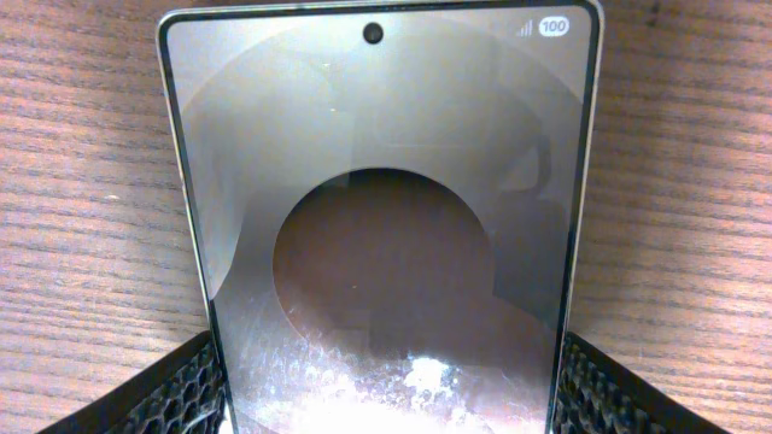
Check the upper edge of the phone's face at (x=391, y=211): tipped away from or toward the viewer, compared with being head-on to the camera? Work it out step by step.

Normal (right, down, forward): (0.00, 0.29, -0.96)
Result: toward

